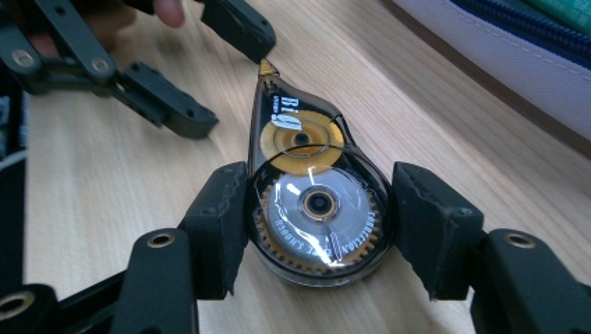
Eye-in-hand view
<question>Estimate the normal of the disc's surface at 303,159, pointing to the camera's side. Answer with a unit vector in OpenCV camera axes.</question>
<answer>[-0.05, -0.56, -0.83]</answer>
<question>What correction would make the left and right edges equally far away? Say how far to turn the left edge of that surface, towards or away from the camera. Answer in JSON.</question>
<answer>{"turn": "towards", "degrees": 2}</answer>
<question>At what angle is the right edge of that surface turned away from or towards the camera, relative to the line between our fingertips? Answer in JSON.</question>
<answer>{"direction": "towards", "degrees": 3}</answer>
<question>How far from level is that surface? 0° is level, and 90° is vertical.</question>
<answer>7 degrees</answer>
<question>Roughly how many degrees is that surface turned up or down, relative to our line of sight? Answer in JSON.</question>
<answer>{"direction": "up", "degrees": 36}</answer>
